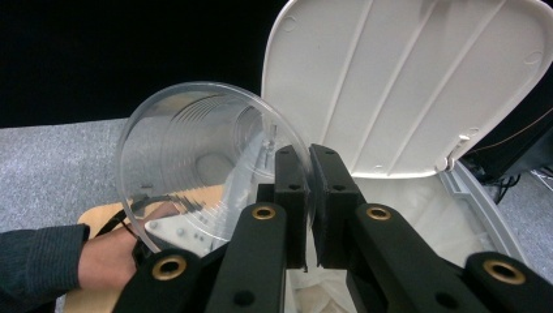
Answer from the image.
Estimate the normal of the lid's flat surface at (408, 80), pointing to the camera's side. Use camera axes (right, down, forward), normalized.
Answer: [-0.03, 0.74, -0.67]
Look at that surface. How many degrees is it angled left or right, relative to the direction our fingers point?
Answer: 2° left.
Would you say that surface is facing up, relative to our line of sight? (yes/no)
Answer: No.
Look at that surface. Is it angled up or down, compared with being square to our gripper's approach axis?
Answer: Down.
